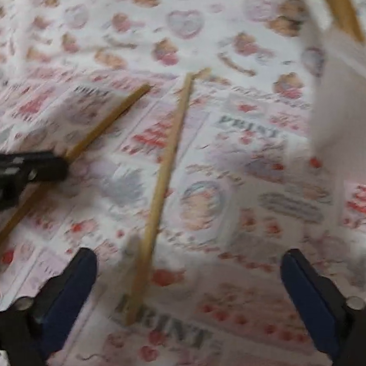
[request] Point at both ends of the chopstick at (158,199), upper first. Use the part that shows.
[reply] (191,72) and (130,326)
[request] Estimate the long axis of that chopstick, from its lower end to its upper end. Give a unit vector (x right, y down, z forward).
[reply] x=0.15, y=-0.80, z=0.59
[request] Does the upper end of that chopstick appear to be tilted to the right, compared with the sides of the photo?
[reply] yes
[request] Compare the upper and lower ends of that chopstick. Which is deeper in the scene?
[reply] upper
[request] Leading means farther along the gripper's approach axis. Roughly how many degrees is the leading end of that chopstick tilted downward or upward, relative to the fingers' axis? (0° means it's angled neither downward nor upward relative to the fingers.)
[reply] up by 38 degrees
